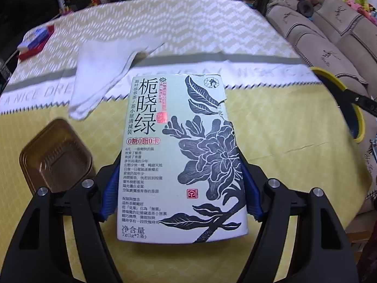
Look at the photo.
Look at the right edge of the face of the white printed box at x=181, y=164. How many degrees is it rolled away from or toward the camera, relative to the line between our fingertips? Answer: 0 degrees
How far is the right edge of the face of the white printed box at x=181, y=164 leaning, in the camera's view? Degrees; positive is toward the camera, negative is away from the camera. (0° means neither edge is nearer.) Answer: -2
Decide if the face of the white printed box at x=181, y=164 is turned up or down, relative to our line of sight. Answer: up
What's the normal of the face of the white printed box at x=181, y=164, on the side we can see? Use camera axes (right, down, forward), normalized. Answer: x=0.07, y=-0.41, z=-0.91
